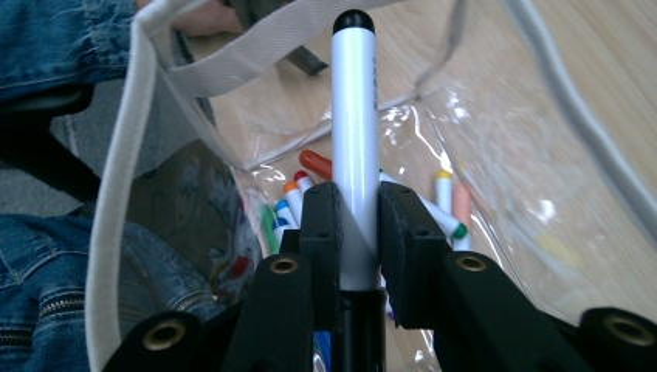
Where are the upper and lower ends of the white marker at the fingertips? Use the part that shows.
(352,10) and (362,290)
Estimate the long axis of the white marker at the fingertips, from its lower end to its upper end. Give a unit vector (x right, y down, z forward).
(-0.02, -0.99, 0.15)
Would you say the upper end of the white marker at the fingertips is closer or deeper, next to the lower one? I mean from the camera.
deeper
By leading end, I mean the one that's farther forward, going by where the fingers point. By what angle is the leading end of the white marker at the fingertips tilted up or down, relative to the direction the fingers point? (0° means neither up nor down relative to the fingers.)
up by 63 degrees
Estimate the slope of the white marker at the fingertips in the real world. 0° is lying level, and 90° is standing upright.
8 degrees
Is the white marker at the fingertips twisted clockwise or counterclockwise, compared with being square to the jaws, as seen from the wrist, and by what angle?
counterclockwise by 2 degrees
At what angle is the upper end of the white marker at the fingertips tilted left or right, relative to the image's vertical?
left by 2 degrees
